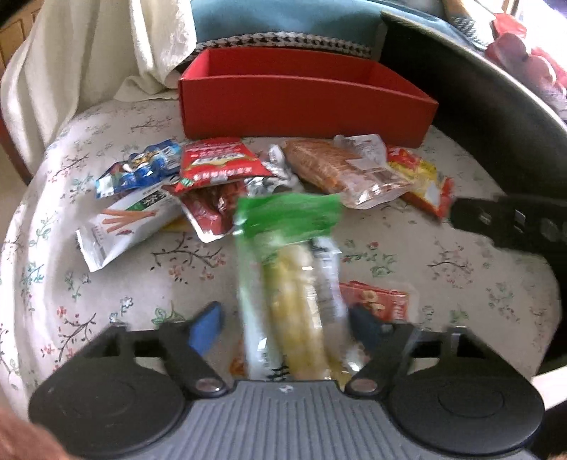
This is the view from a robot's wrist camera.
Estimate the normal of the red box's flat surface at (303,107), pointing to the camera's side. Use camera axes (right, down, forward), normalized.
(0.14, 0.76, -0.63)
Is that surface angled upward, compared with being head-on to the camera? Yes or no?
No.
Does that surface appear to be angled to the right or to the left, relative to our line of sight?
Right.
